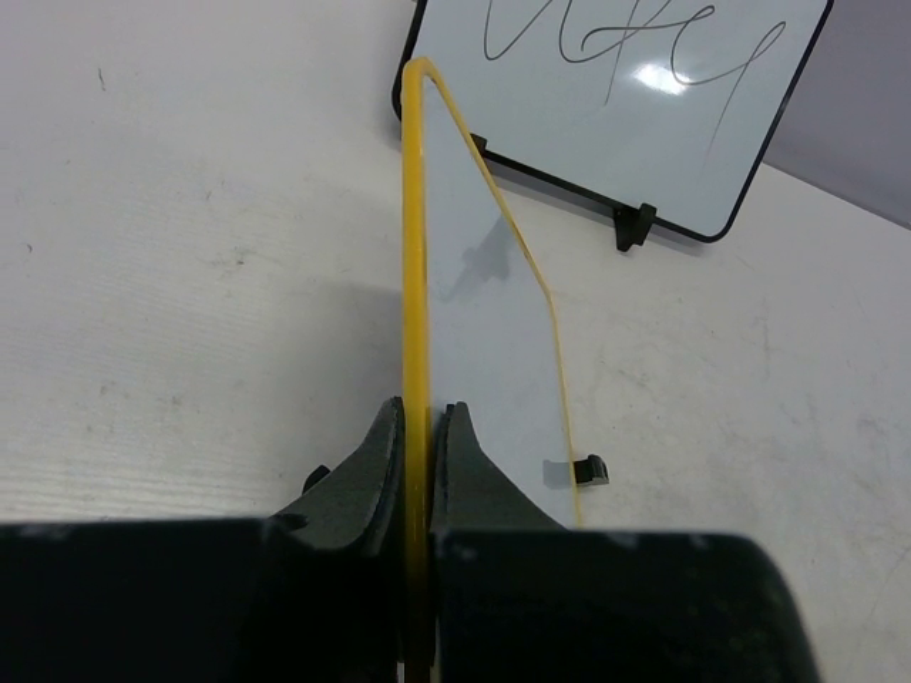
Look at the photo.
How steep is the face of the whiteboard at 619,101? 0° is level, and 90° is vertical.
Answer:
42°.
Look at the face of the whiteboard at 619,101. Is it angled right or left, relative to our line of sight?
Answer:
Right.
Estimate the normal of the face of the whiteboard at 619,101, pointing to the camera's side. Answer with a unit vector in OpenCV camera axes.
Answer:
[0.28, 0.32, -0.90]
